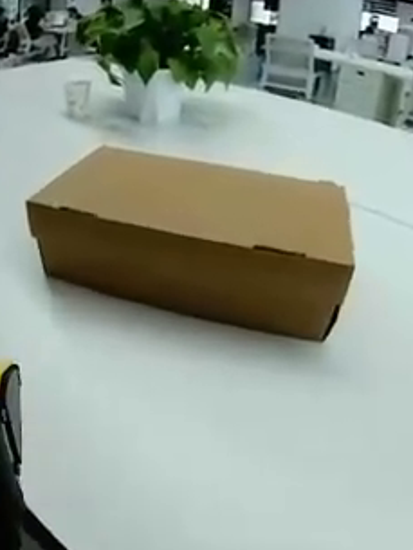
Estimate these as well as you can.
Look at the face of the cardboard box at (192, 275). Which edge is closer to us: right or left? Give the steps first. Normal (right, down, forward): x=-0.26, y=0.62, z=-0.74
Result: Right.
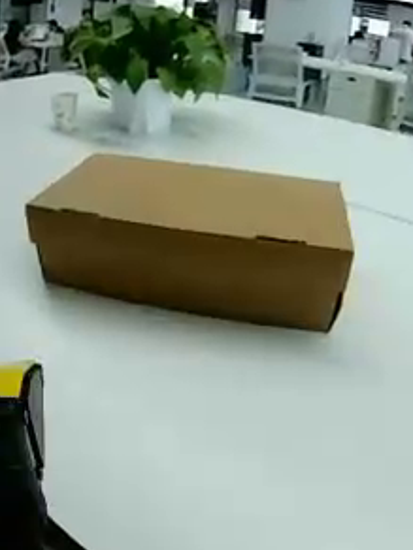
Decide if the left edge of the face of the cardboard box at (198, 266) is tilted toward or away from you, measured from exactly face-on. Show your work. Normal (right, down, forward): x=-0.21, y=0.59, z=-0.78
Result: Away.
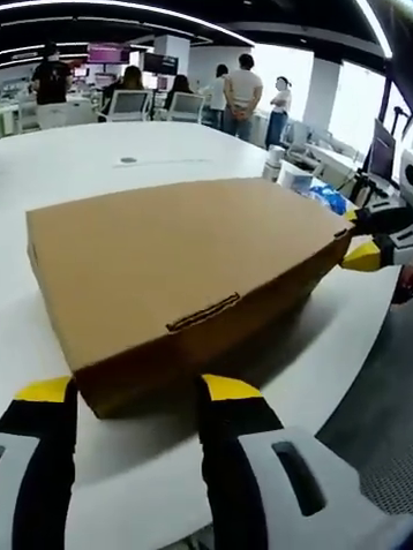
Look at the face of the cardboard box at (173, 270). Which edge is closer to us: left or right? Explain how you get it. Normal (right, down, forward): x=0.19, y=-0.75, z=-0.64
Result: Left.
